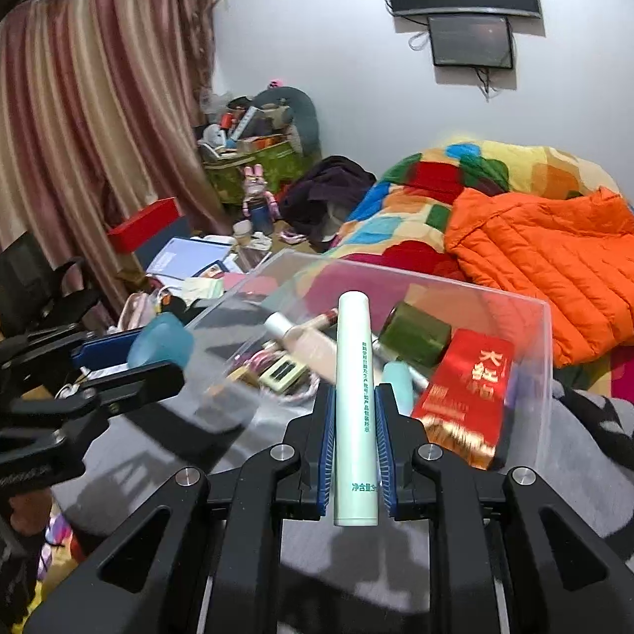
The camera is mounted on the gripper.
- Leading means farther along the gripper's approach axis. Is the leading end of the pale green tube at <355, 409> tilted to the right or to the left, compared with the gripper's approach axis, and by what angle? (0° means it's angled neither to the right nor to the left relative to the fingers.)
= 1° right
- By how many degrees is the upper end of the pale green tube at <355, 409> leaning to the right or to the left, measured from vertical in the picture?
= 0°
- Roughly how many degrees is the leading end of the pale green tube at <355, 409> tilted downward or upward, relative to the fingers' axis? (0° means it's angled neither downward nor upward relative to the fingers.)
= 32° up
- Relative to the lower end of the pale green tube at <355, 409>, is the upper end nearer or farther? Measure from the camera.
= farther
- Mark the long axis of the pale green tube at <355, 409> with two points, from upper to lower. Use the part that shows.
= <356, 291> and <354, 526>
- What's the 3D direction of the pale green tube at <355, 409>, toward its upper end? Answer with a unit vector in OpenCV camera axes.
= (0.09, -0.73, 0.68)
